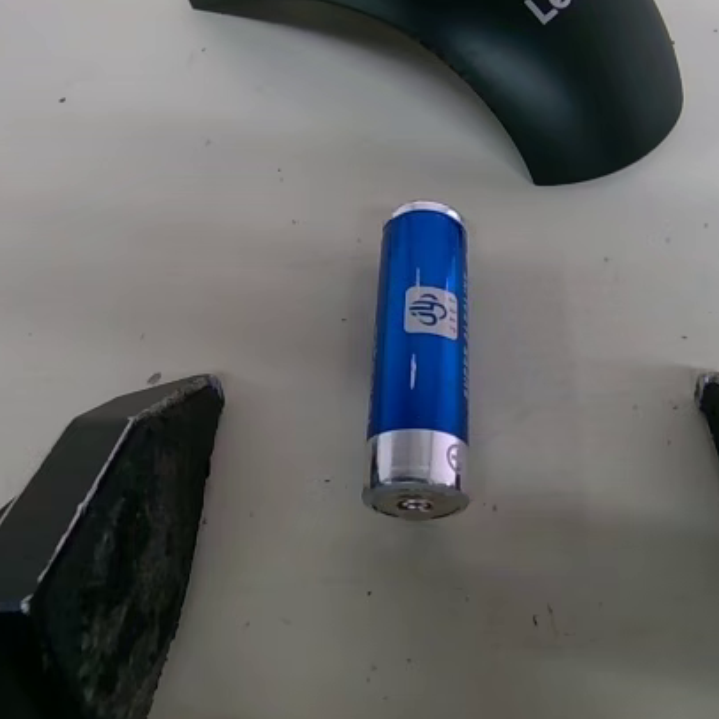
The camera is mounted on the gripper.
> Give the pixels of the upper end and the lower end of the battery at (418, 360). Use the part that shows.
(420, 202) and (416, 519)
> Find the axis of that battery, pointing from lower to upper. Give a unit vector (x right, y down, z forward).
(0.06, -0.84, 0.53)
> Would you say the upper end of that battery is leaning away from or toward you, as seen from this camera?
Away from me.
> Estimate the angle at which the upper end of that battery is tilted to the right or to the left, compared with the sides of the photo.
To the right by 1°.
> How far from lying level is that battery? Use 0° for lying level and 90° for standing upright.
1°.
